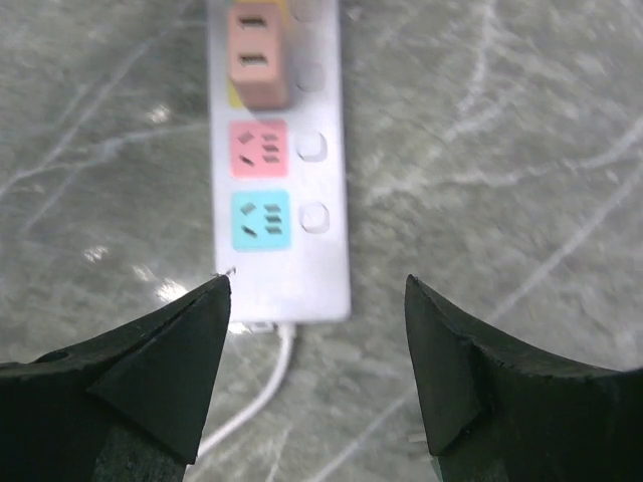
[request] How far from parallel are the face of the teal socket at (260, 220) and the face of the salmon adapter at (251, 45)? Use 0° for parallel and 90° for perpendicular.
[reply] 1°
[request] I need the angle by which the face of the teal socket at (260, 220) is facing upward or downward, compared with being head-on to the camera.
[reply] 4° up
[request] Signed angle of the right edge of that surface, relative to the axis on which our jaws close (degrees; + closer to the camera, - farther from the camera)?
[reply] 0
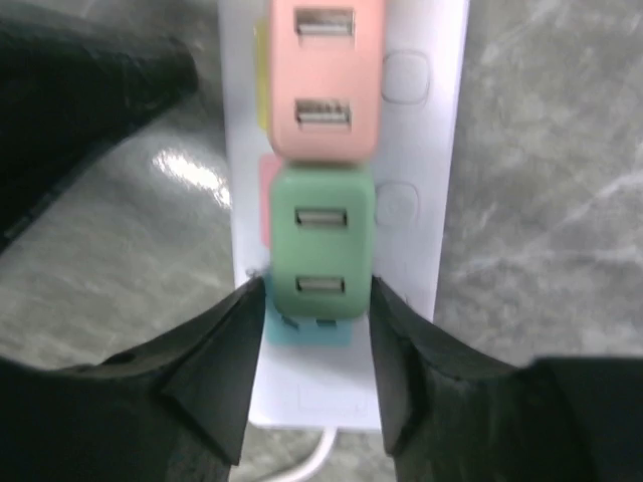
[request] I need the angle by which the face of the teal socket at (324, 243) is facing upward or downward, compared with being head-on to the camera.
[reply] 22° down
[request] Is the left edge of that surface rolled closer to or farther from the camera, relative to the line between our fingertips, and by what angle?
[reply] 1° farther
